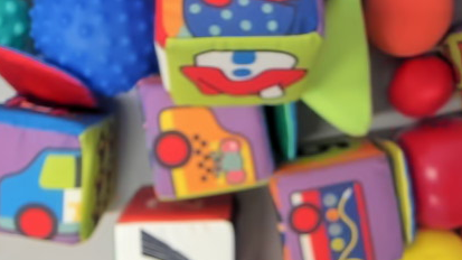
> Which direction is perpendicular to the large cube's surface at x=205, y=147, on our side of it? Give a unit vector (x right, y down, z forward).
x=-0.01, y=0.19, z=-0.98
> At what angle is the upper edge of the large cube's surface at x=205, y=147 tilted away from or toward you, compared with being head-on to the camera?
13° toward me.
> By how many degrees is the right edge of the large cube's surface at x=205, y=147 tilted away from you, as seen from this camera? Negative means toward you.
-3
